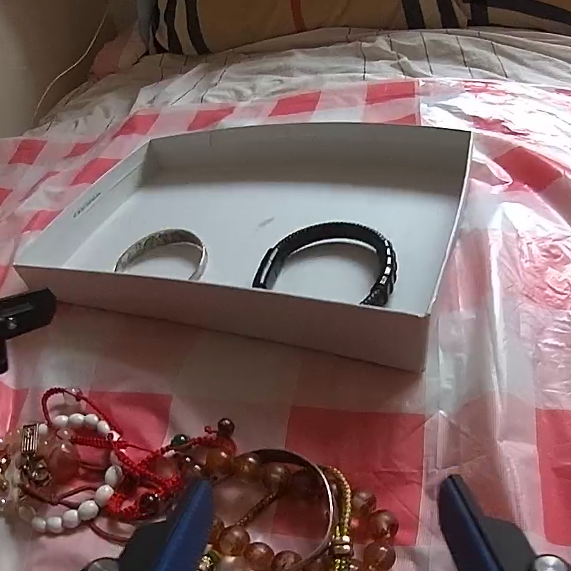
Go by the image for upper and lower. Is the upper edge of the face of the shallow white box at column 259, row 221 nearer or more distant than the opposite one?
More distant.
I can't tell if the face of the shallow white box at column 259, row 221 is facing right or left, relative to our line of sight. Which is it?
Left.
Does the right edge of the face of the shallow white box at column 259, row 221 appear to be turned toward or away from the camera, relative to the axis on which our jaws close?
Toward the camera.
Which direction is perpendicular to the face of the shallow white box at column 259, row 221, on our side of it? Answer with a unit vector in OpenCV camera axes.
x=-0.23, y=-0.70, z=-0.68
